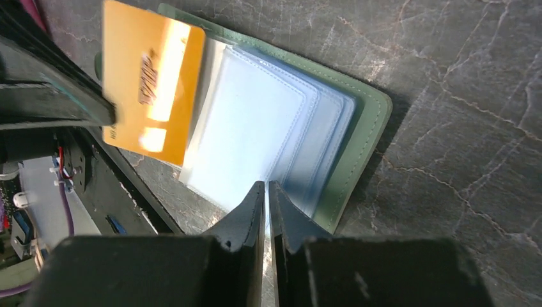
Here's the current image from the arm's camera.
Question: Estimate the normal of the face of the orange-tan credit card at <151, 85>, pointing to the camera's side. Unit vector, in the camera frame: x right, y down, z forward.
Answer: [-0.12, 0.41, -0.90]

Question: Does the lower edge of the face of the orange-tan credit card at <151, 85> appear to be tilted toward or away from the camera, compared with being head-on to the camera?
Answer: away

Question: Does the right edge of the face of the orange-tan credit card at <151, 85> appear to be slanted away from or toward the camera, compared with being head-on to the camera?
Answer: toward

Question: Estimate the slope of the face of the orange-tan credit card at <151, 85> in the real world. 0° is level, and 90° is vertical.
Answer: 33°

